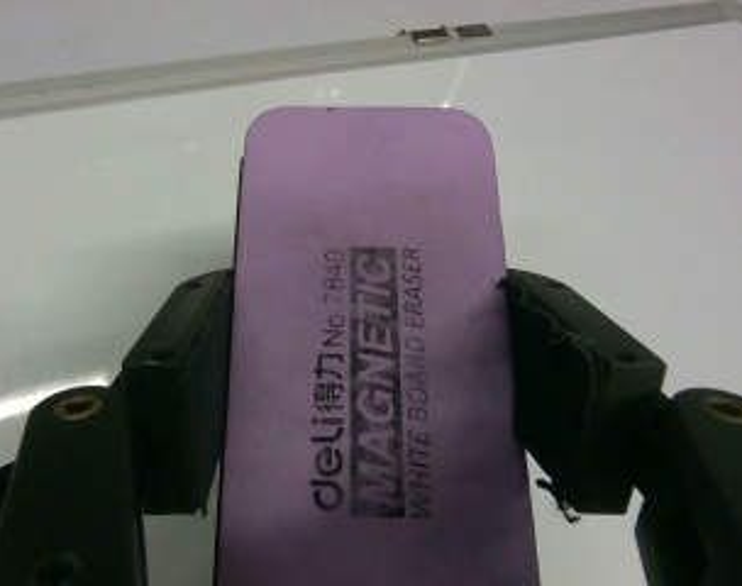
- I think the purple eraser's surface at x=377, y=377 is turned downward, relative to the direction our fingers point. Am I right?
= no
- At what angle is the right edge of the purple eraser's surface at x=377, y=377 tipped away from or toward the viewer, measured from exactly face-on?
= away by 6°
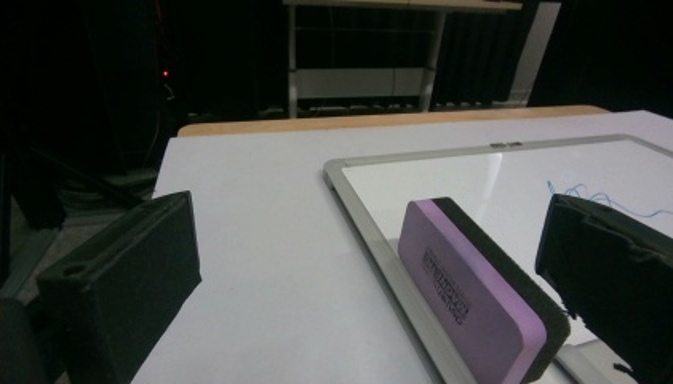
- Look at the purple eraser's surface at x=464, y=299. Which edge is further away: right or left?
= left
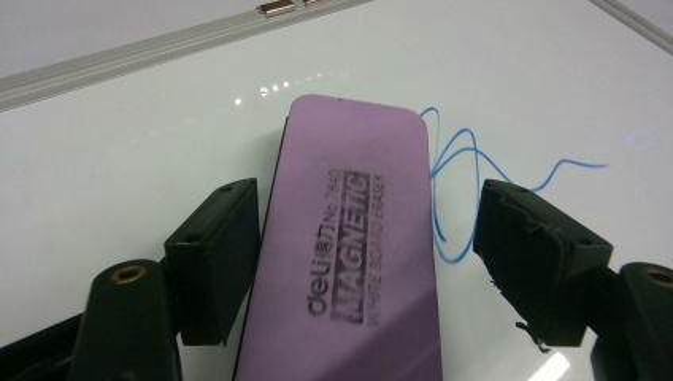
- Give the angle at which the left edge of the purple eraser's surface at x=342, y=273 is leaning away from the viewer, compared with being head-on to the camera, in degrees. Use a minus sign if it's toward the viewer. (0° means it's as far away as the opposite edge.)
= -3
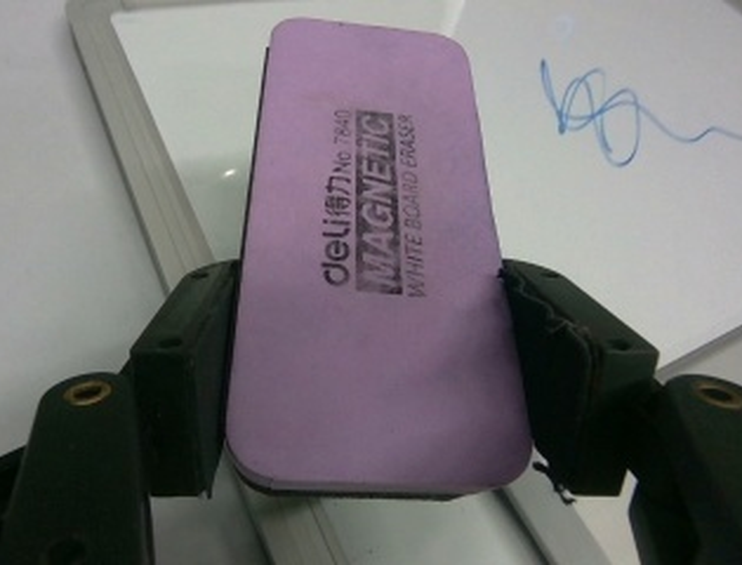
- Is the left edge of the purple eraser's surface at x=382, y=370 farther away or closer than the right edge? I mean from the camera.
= closer
